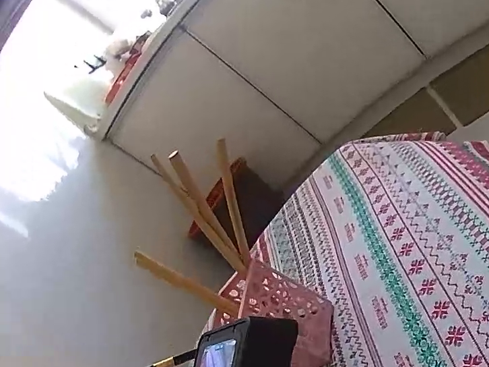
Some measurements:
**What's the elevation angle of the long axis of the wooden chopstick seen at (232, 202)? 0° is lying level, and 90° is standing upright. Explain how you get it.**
Ends: upper (221, 138); lower (247, 265)
Axis, lower to upper (right, down, forward): x=-0.25, y=-0.97, z=-0.08
Up: x=-0.81, y=-0.56, z=-0.19
Result: 49°.

